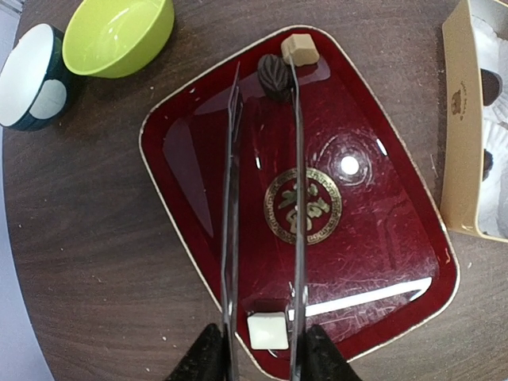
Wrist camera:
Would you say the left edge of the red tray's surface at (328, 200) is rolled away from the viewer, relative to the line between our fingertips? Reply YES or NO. YES
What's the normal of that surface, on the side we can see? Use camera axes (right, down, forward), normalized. [-0.19, -0.02, -0.98]
